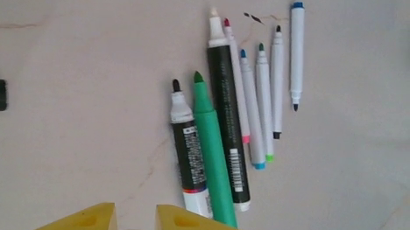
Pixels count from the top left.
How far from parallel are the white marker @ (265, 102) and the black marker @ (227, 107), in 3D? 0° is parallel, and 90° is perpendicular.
4°
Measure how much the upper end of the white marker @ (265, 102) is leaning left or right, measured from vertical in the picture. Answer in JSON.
{"direction": "left", "degrees": 5}
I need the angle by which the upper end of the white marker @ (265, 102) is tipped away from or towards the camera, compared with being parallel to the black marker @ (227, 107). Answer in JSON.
{"direction": "away", "degrees": 2}
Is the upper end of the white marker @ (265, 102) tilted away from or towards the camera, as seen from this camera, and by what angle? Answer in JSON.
{"direction": "towards", "degrees": 2}
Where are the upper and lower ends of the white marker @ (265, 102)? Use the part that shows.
(259, 43) and (270, 162)
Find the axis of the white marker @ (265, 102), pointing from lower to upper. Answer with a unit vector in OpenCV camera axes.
x=-0.08, y=-0.99, z=-0.06
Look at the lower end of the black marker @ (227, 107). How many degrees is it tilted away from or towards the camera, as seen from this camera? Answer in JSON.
{"direction": "away", "degrees": 5}
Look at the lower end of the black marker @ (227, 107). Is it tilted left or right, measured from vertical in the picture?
Right
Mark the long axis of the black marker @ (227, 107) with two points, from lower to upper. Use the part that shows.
(243, 210) and (211, 9)
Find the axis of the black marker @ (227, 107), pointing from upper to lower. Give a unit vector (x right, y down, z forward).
x=0.15, y=0.98, z=0.09
